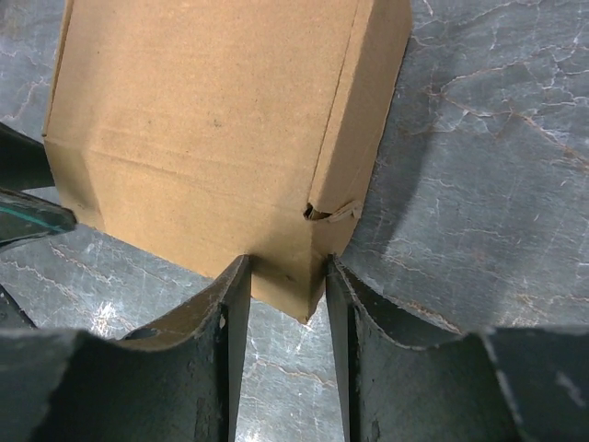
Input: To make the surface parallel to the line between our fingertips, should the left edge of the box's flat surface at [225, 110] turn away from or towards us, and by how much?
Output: turn it 29 deg towards us
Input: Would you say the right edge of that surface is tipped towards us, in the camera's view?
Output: yes
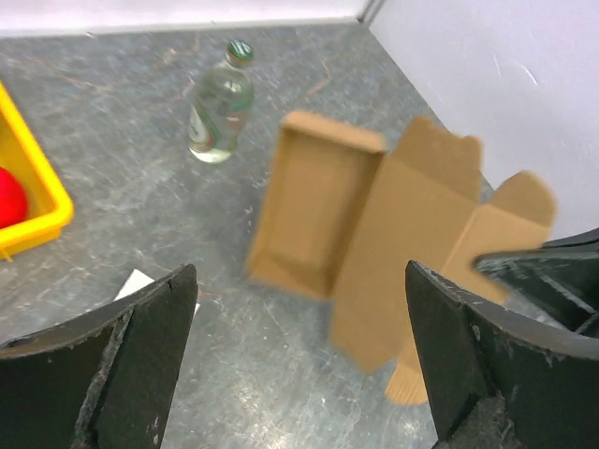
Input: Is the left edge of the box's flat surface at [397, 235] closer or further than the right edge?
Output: further
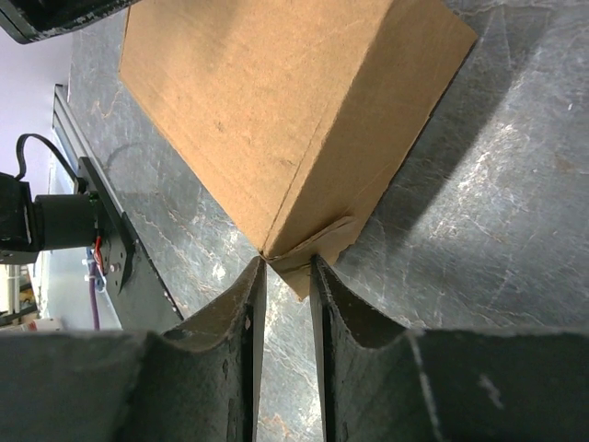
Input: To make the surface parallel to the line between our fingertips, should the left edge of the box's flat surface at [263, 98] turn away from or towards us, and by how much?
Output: turn it 46 deg towards us
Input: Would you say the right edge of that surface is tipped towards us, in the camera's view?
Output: yes
